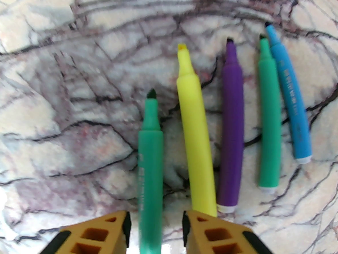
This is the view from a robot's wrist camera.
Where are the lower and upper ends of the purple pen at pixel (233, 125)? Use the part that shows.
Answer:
(225, 212) and (228, 37)
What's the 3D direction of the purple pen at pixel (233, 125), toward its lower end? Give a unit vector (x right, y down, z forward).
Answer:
[-0.07, 0.99, -0.12]
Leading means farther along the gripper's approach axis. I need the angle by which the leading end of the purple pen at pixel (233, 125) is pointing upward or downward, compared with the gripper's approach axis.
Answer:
Up by 51 degrees.
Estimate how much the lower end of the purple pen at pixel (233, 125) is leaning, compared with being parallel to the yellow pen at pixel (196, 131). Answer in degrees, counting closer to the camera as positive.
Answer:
5
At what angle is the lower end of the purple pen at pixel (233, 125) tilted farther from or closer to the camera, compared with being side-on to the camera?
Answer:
Closer by 10 degrees.
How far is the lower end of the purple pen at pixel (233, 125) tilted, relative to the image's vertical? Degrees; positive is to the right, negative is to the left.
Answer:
-1
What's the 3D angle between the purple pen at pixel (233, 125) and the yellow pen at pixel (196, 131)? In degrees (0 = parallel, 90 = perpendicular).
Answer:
11 degrees.
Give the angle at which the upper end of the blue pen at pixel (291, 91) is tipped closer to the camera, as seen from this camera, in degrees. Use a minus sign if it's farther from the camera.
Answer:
-7
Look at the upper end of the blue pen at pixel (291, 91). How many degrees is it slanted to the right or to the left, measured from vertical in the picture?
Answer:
Left by 14 degrees.
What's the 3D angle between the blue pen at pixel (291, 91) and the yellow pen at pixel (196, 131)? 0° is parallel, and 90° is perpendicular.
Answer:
3 degrees.
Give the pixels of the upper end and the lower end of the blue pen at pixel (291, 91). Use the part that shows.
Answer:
(266, 21) and (303, 164)
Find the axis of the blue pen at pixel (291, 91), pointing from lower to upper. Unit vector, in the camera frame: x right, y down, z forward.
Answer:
[-0.17, -0.98, 0.08]
